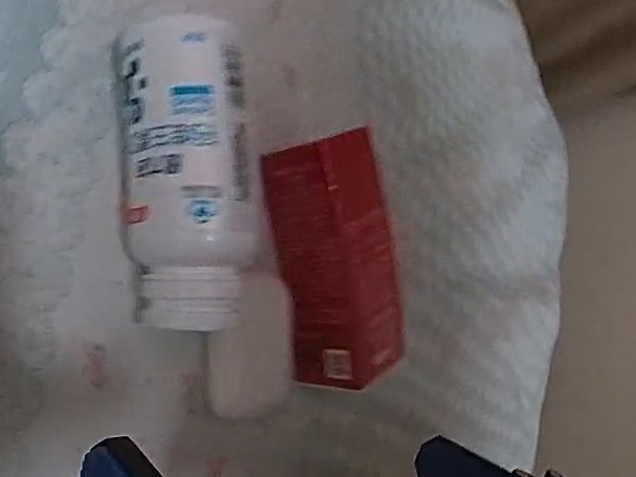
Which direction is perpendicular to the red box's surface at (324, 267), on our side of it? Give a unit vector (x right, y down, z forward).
x=-0.52, y=0.21, z=-0.83
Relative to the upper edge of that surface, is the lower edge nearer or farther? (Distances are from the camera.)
Farther
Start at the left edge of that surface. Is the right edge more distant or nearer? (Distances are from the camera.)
Nearer
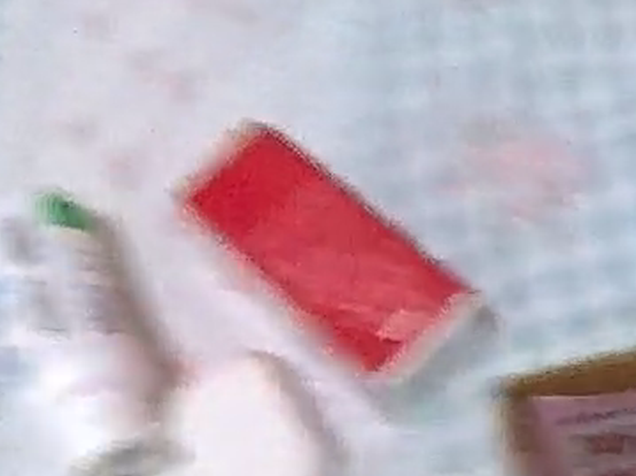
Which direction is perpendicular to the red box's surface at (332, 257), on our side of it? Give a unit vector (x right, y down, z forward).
x=-0.16, y=-0.50, z=-0.85
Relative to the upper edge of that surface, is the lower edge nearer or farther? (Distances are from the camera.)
Nearer
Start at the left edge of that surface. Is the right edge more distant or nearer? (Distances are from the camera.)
Nearer
